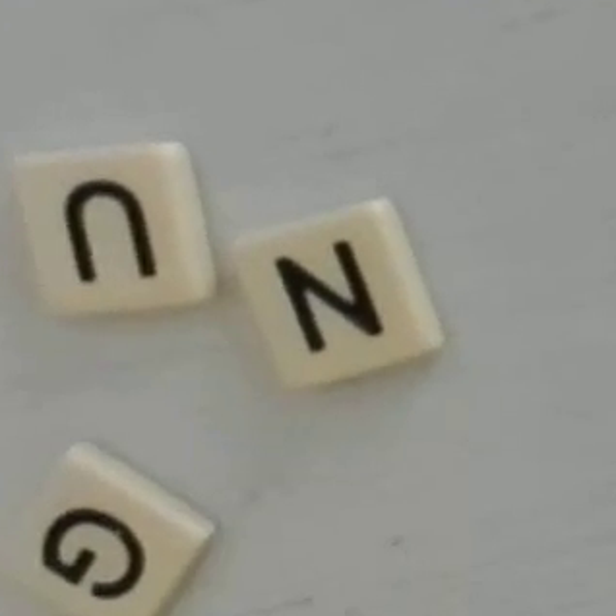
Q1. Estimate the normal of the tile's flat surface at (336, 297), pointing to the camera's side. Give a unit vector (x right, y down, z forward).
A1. (-0.42, 0.14, -0.90)

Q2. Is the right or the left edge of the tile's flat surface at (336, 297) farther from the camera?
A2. Left.

